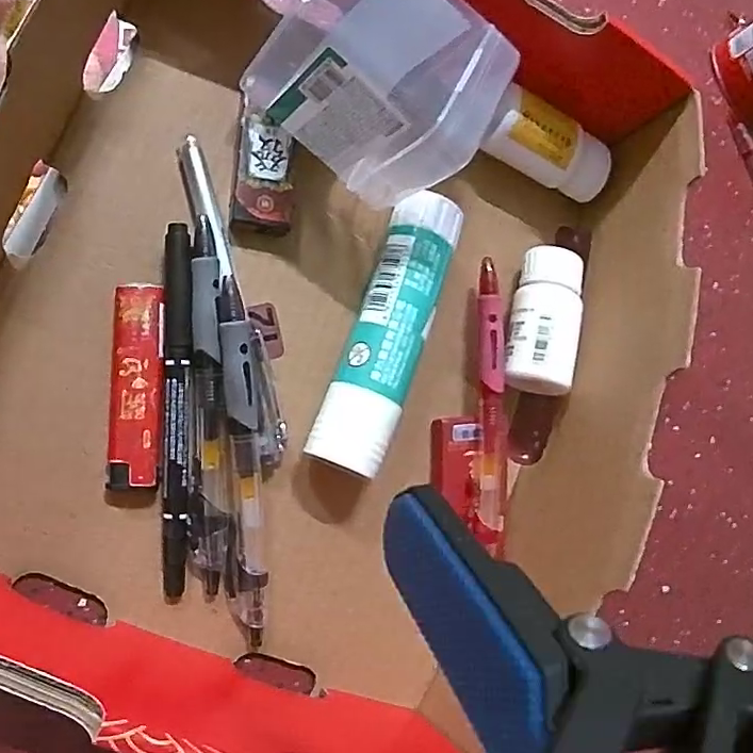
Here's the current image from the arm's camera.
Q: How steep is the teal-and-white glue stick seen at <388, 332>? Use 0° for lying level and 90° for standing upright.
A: 1°
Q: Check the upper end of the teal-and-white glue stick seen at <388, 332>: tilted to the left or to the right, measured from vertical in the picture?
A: right
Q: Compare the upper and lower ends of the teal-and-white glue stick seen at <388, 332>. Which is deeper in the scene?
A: upper
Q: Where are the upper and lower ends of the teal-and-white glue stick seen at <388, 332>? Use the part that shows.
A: <431, 191> and <336, 470>
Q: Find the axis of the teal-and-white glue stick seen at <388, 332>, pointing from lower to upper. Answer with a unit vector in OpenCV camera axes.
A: [0.34, -0.92, 0.20]
